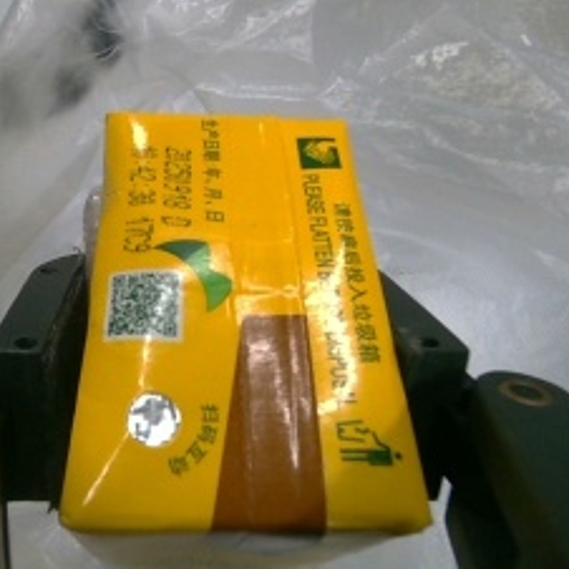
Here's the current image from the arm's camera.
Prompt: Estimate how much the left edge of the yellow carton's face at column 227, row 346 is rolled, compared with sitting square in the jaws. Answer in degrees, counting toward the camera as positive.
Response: -1

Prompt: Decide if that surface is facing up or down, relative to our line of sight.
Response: up

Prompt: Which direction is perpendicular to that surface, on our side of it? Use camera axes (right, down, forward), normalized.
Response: x=0.20, y=-0.46, z=-0.86

